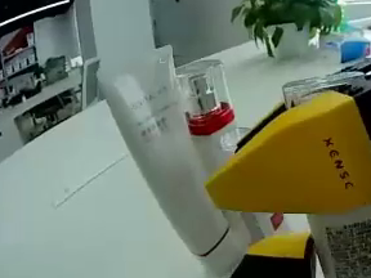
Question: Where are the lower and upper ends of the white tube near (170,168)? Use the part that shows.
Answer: (228,271) and (133,57)

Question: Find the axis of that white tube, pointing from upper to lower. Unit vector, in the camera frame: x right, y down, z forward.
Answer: (0.33, 0.88, 0.34)

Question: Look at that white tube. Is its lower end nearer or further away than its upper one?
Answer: further away

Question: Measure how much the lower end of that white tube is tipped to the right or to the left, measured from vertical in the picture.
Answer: 24 degrees right

